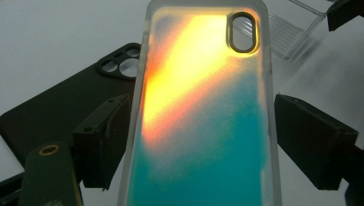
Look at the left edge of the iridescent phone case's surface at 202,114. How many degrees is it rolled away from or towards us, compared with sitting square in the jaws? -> Away from us by 2 degrees
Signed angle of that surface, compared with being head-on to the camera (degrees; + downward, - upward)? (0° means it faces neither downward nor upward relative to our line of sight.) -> -13
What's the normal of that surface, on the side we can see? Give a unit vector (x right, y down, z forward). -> x=-0.03, y=-0.28, z=-0.96
